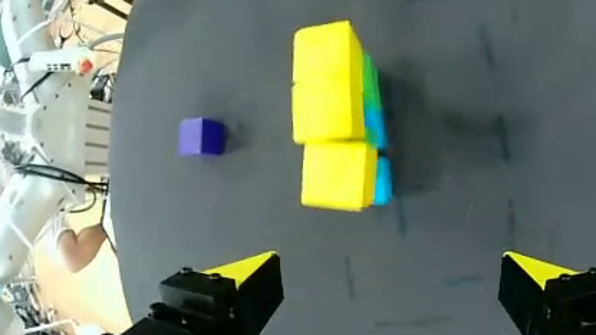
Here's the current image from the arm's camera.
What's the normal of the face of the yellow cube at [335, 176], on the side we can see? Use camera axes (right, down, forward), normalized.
(-0.42, -0.01, -0.91)
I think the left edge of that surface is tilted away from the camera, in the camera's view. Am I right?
Yes.
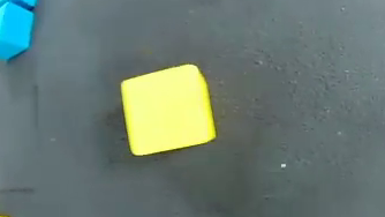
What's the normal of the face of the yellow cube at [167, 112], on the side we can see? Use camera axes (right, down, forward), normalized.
(-0.16, -0.11, -0.98)
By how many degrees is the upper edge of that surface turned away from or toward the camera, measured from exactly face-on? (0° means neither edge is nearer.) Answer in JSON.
{"direction": "away", "degrees": 5}
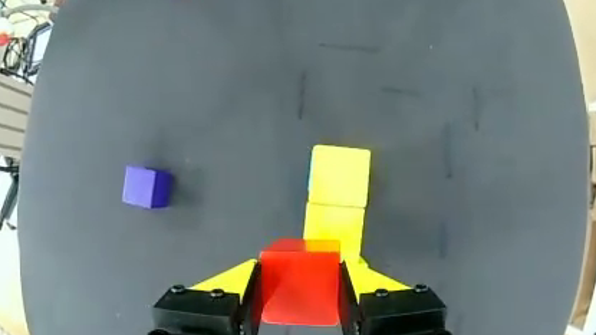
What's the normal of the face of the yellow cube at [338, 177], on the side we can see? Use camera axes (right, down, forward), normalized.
(-0.03, -0.09, -1.00)
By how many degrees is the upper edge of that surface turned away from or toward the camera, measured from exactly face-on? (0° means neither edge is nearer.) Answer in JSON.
{"direction": "away", "degrees": 3}
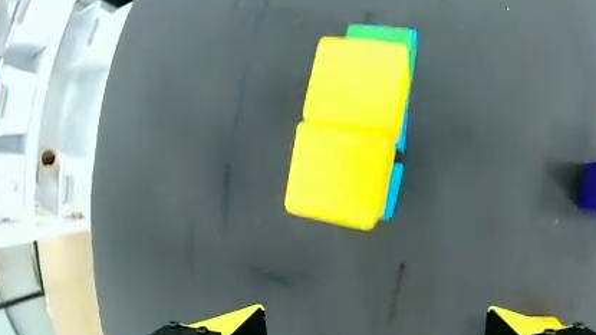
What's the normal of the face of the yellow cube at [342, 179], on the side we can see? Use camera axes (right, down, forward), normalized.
(-0.40, -0.04, -0.92)
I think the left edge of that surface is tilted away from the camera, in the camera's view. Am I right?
Yes.
